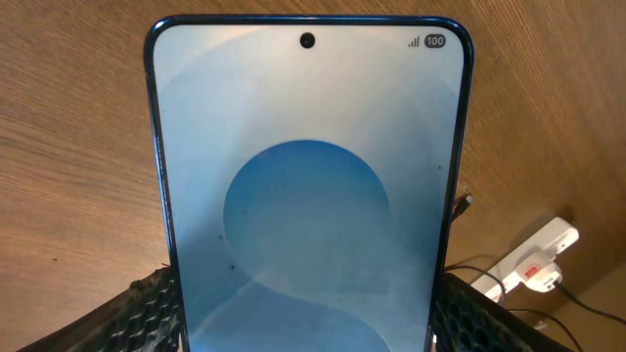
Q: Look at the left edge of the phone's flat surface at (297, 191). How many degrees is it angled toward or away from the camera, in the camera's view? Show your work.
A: Normal (right, down, forward): [-0.02, 0.24, -0.97]
Result: away from the camera by 4°
